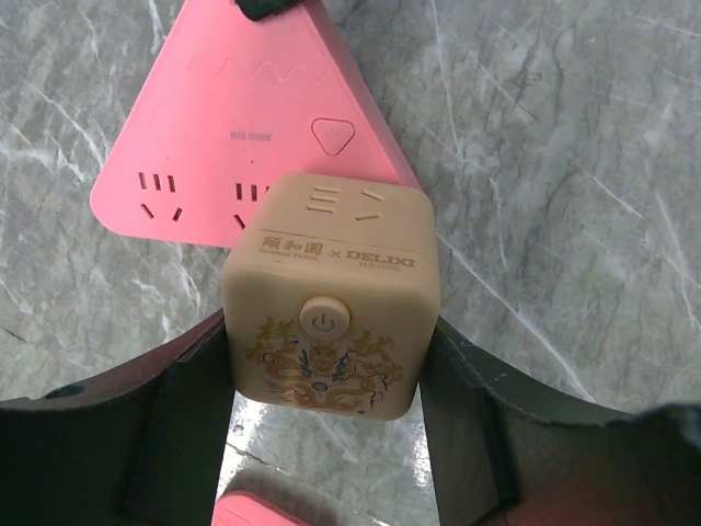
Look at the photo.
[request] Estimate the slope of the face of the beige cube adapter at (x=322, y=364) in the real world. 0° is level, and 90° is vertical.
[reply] 36°.
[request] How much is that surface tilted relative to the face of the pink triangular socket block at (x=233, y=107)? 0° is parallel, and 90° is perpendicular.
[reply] 6°.
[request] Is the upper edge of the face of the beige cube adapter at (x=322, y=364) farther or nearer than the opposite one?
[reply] Nearer.
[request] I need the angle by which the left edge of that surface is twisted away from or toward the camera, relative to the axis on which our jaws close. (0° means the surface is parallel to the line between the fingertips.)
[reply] Away by 4°.
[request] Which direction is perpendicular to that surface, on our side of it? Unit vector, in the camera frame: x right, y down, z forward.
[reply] [-0.08, 0.54, -0.84]
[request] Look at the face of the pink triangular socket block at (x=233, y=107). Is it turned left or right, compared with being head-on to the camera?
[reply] Left.
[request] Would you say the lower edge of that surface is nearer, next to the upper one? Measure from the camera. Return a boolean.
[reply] False
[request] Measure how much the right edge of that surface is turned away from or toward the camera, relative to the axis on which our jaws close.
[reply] Toward by 7°.
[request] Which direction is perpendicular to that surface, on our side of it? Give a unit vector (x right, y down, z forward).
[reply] [-0.13, 0.46, -0.88]
